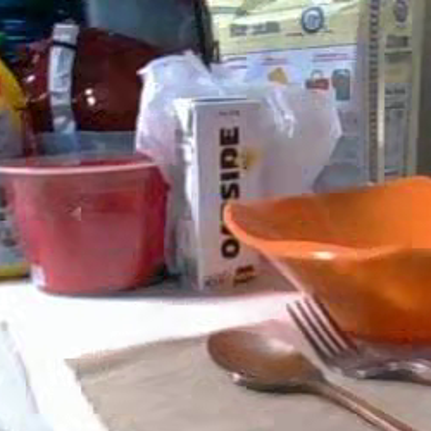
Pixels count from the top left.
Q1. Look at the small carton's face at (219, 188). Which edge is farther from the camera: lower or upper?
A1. the lower edge

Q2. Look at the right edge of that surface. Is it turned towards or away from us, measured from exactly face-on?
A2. away from us

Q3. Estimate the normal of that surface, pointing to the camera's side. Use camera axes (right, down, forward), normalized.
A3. x=0.39, y=0.21, z=-0.90

